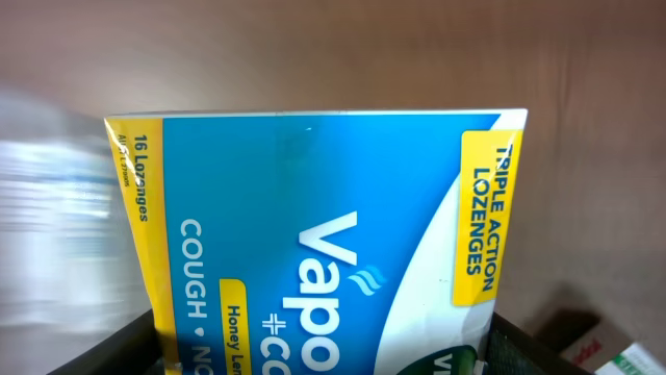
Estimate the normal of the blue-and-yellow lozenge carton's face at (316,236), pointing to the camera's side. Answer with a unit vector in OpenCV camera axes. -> x=-0.05, y=0.16, z=-0.99
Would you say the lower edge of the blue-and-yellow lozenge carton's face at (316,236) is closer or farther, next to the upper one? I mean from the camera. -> farther
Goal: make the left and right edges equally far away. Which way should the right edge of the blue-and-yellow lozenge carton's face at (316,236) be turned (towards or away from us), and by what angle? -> turn it 6° away from us
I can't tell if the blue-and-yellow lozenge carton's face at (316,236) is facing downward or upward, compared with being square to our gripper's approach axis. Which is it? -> up
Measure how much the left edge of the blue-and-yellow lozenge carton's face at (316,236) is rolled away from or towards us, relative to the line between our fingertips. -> 3° away
